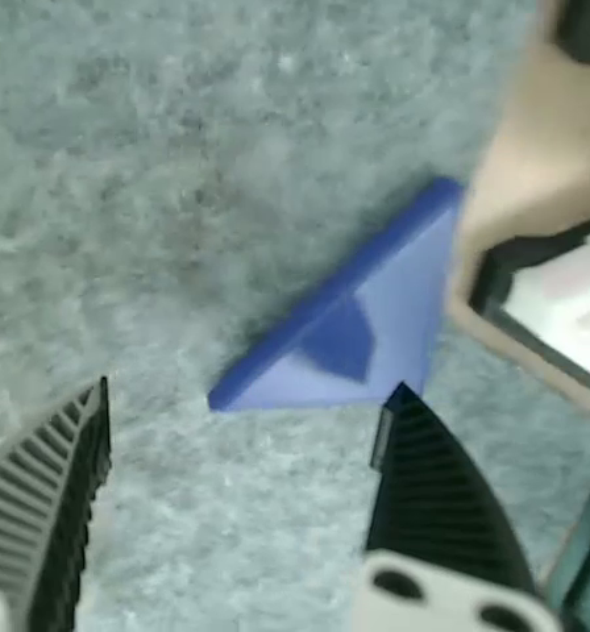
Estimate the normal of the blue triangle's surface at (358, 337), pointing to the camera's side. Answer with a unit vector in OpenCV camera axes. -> [0.24, 0.46, -0.85]
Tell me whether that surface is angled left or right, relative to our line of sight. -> Right
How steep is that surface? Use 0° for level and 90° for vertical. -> 2°
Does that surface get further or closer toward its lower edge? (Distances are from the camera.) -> Further
